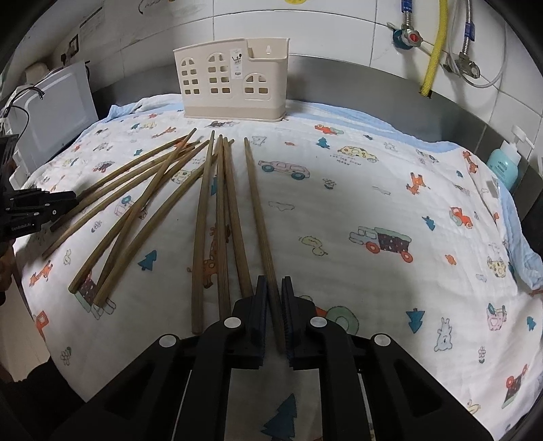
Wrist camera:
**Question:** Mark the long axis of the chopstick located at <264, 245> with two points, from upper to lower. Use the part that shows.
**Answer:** <245, 137> and <284, 351>

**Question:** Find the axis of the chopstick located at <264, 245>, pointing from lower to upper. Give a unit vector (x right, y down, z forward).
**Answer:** (-0.17, -0.73, 0.66)

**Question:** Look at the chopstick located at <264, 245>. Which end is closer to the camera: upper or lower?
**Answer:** The lower end

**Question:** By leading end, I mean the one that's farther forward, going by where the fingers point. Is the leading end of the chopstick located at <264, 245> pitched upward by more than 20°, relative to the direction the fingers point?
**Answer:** Yes

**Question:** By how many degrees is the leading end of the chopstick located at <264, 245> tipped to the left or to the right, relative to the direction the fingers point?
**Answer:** 12° to the left

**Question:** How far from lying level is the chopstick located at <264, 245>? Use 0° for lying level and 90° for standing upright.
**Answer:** 0°

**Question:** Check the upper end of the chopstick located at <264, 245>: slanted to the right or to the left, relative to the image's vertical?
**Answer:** To the left

